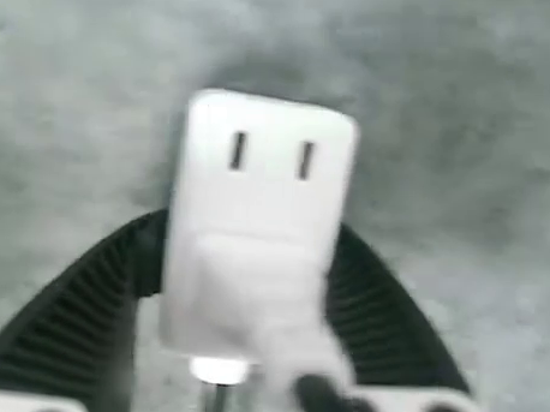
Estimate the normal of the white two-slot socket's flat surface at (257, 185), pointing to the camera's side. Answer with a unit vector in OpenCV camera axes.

[0.11, 0.27, -0.96]

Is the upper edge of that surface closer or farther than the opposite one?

closer

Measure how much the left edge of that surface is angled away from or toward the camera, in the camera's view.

toward the camera by 5°

